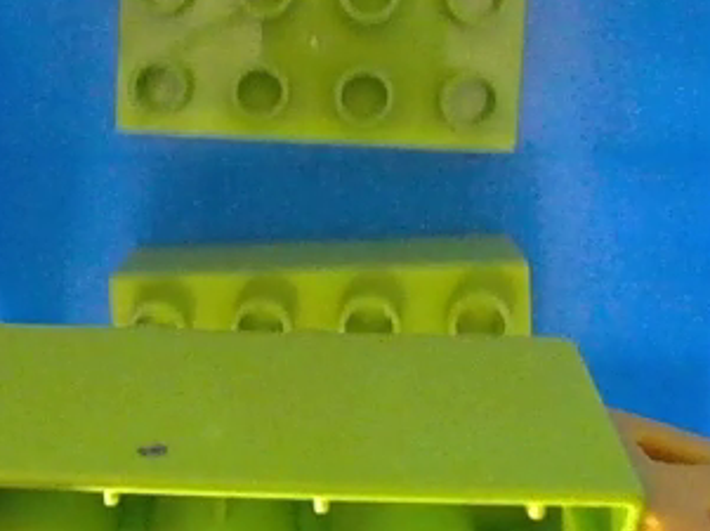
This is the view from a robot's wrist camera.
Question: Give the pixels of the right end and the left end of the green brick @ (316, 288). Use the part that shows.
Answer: (530, 290) and (111, 287)

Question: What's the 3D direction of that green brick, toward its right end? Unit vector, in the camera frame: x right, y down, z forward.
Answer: x=1.00, y=-0.01, z=0.08

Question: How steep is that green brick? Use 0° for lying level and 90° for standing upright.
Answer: 4 degrees

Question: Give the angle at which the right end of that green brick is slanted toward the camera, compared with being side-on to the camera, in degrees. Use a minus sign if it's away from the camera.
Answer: -2

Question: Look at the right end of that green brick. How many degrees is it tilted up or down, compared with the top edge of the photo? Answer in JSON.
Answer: {"direction": "none", "degrees": 0}

